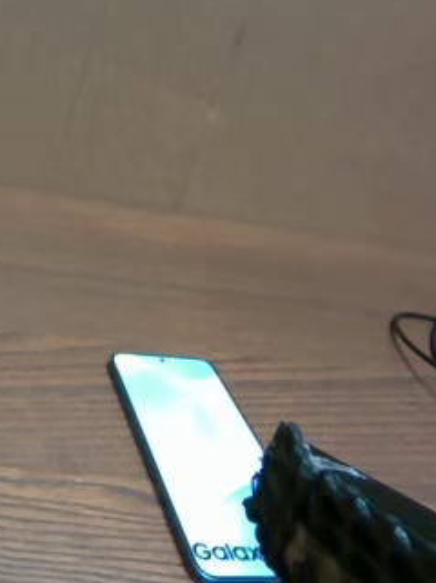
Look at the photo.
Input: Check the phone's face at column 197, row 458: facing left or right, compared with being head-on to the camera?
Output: Right
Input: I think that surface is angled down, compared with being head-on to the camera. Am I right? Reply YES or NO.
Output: NO
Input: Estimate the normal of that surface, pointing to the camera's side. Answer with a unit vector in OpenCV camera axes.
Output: x=0.35, y=-0.82, z=-0.46
